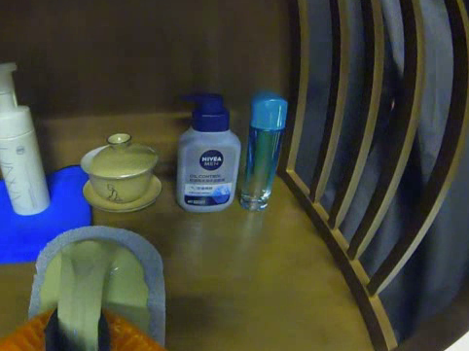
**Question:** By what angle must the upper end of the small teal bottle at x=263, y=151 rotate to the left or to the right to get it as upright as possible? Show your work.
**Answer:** Ends: upper x=270, y=91; lower x=250, y=210
Axis, lower to upper (right, down, forward): (0.12, -0.83, -0.54)
Up: (0.14, -0.84, -0.53)
Result: Turn it 1° right

